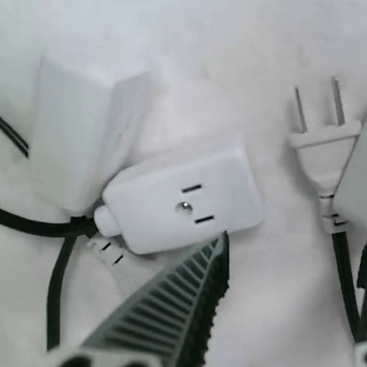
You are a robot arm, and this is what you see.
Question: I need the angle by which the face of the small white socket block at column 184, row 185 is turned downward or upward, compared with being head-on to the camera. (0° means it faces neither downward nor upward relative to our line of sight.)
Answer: down by 22 deg

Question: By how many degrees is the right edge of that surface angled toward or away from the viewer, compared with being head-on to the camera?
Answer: toward by 10 deg

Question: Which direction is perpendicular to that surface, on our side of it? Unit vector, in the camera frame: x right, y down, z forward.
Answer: x=-0.17, y=0.37, z=-0.92

